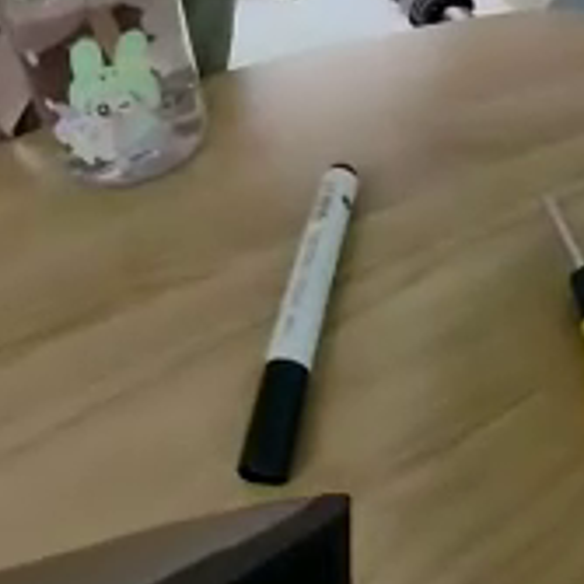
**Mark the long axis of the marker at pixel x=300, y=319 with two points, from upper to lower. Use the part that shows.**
x=345, y=165 and x=260, y=482

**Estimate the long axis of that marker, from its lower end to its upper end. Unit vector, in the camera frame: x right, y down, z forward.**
x=0.23, y=-0.79, z=0.57

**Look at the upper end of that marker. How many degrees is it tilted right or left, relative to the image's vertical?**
Right by 15°

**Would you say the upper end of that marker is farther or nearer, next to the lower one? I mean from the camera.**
Farther

